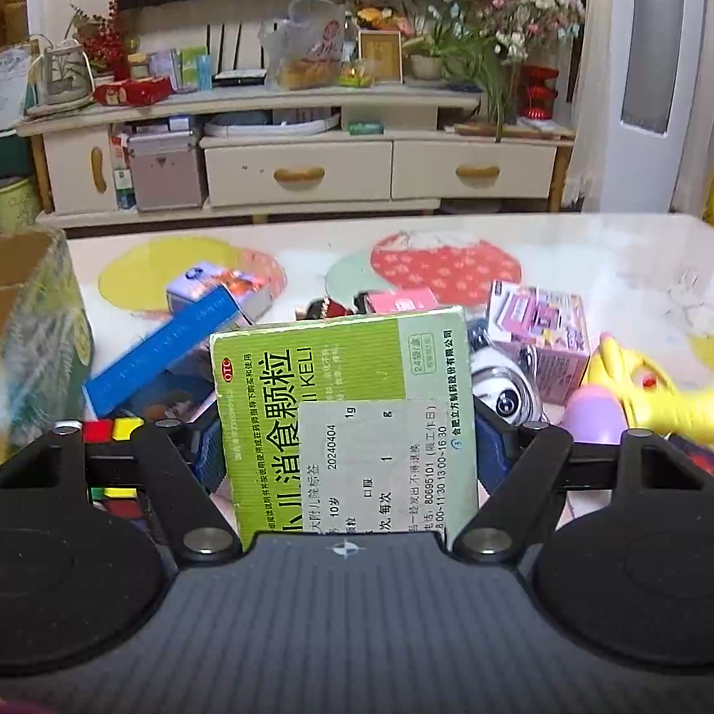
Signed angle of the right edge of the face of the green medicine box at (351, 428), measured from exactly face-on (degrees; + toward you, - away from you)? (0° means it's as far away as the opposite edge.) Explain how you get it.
Normal (right, down, forward): (-0.04, 0.03, -1.00)
Result: 3

